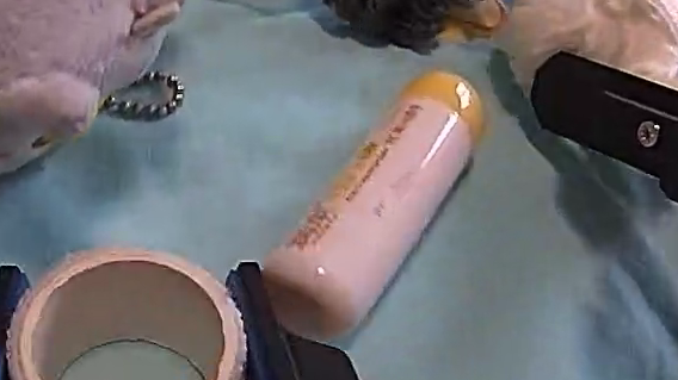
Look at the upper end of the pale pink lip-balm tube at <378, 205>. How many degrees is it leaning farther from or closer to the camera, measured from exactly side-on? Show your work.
Ends: upper <460, 77>; lower <289, 328>
Axis, lower to upper (right, down, forward): [0.48, -0.64, 0.60]
Result: 40° farther from the camera
